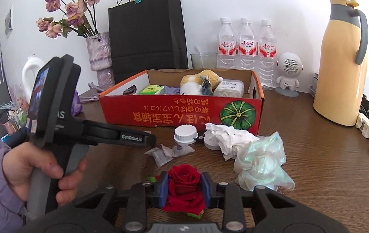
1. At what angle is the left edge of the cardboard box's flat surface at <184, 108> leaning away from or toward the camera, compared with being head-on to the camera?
away by 19°
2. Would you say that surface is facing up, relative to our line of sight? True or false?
false
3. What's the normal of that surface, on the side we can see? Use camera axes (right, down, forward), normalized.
[-0.29, 0.49, -0.82]
